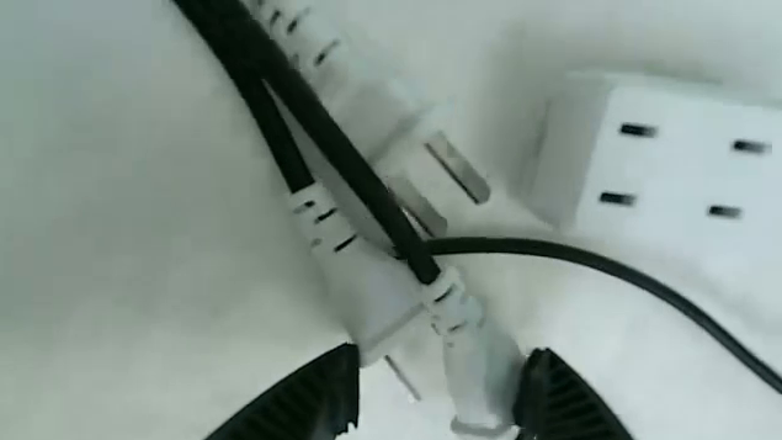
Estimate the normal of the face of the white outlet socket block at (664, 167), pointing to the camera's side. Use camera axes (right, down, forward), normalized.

x=0.09, y=0.25, z=-0.96

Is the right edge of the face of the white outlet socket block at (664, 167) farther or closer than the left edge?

farther

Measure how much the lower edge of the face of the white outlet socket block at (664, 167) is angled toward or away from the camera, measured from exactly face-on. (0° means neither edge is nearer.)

away from the camera by 13 deg

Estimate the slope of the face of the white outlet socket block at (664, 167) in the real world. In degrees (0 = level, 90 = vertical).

3 deg

